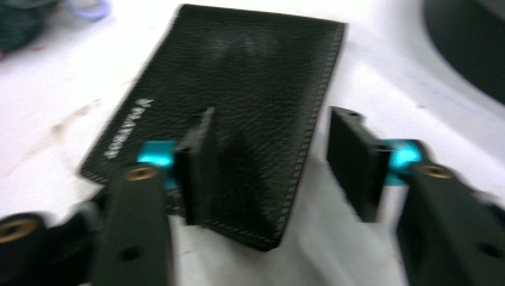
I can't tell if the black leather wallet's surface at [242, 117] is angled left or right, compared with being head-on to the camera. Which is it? left
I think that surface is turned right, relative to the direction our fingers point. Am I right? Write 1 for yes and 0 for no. 0
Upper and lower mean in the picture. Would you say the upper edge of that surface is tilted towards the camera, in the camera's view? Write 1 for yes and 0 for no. 0
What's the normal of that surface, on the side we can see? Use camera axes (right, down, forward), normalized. [-0.19, -0.44, -0.88]
